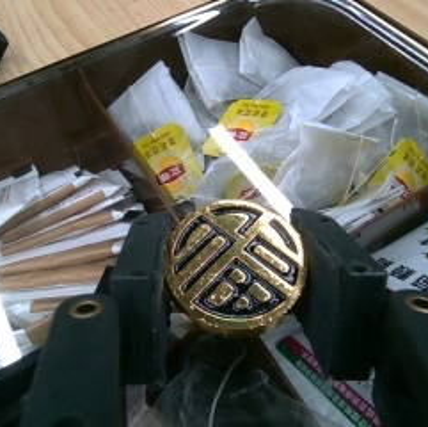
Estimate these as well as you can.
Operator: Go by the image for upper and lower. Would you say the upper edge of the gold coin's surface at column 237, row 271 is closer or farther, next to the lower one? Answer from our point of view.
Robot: Farther
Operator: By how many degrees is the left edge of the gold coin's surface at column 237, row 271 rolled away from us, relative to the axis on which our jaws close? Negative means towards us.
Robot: 5
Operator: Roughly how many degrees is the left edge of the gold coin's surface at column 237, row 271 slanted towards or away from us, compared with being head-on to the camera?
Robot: 0°
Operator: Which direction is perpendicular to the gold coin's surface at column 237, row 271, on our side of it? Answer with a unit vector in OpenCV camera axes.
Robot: x=-0.05, y=-0.54, z=-0.84
